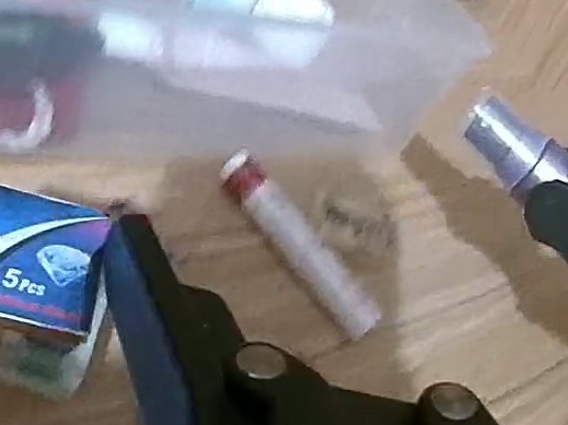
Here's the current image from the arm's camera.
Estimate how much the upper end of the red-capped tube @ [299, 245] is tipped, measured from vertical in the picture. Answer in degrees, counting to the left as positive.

39

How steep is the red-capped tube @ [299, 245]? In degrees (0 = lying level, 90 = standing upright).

6 degrees

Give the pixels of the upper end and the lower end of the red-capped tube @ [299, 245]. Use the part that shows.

[228, 159] and [368, 332]

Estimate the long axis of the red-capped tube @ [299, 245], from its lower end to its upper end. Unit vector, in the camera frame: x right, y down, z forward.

(-0.65, -0.76, 0.04)

